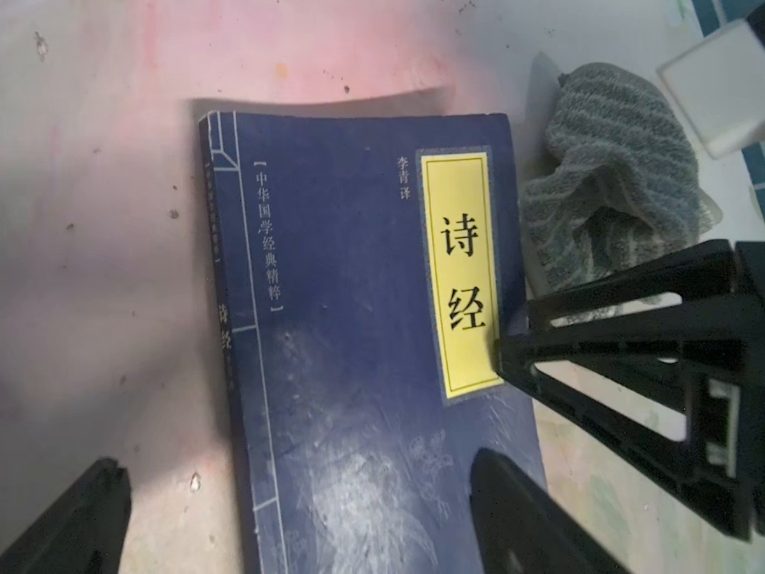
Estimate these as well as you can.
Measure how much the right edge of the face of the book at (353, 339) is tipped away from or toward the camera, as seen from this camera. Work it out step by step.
Normal (right, down, forward): x=0.59, y=0.00, z=-0.81
Result: 33 deg away

